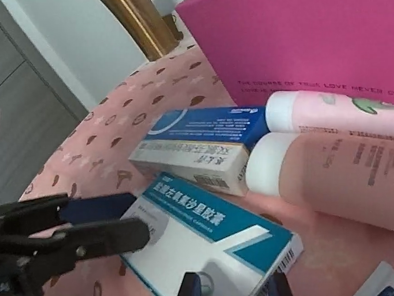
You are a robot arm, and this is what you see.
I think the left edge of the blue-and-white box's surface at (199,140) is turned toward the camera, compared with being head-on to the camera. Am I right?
No.

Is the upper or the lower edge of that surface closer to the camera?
The lower edge.

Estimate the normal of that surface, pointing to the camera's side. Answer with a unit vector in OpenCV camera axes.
[-0.49, -0.68, -0.54]

